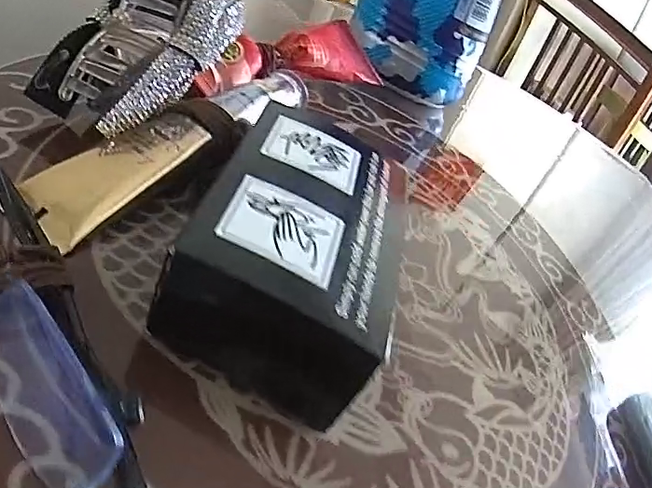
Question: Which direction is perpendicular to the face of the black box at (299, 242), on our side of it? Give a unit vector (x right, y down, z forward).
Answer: x=0.43, y=-0.69, z=-0.59

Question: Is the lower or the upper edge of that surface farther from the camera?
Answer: the upper edge

